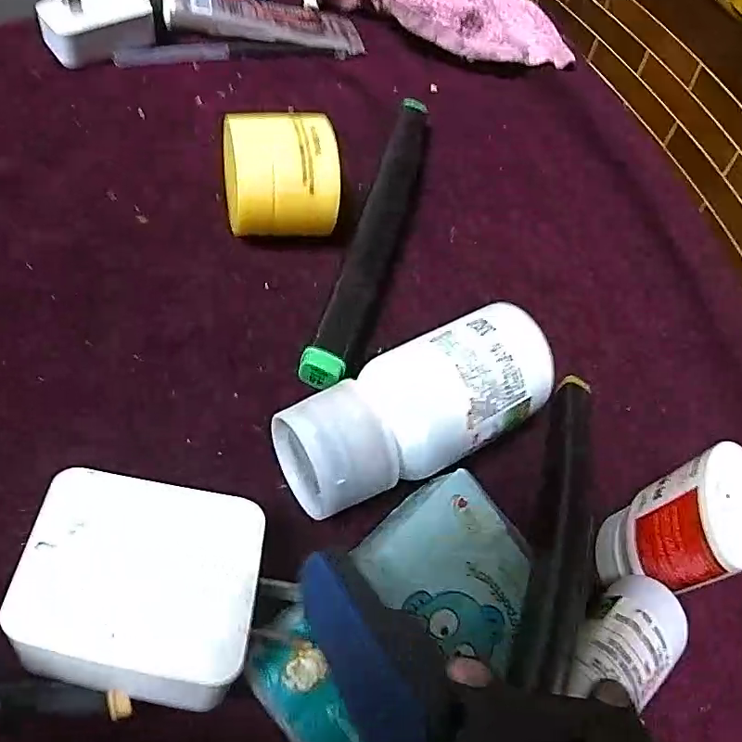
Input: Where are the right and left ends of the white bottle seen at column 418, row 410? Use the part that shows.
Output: column 545, row 337 and column 285, row 477
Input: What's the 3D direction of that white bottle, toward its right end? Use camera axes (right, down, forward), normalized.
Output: [0.84, -0.40, 0.37]
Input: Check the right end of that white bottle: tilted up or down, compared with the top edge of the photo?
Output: up
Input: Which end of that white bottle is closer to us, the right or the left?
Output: left
